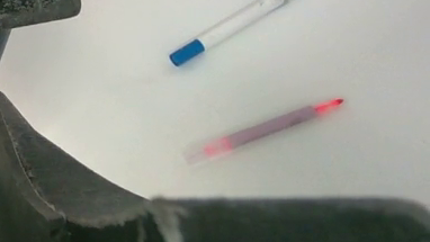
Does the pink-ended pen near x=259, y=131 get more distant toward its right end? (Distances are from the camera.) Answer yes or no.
Yes
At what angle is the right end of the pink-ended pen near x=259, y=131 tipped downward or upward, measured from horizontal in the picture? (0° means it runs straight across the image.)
21 degrees up
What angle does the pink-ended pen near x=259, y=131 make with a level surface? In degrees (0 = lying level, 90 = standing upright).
2 degrees
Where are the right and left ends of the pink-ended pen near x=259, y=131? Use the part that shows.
x=343, y=99 and x=186, y=159
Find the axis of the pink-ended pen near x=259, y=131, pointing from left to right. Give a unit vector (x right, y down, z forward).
x=0.90, y=-0.41, z=0.16
